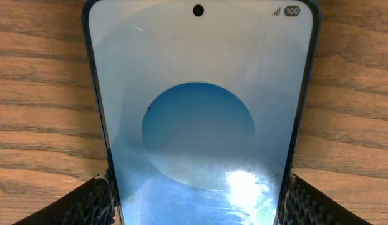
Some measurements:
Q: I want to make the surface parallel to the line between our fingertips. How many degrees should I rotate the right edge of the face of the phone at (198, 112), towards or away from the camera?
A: Turn it 1 degree away from the camera.
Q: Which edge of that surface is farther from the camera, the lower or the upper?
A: Lower.
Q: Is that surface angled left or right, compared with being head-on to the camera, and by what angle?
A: 2 degrees left.
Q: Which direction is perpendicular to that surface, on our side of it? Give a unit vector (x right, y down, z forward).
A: x=-0.06, y=0.37, z=-0.93
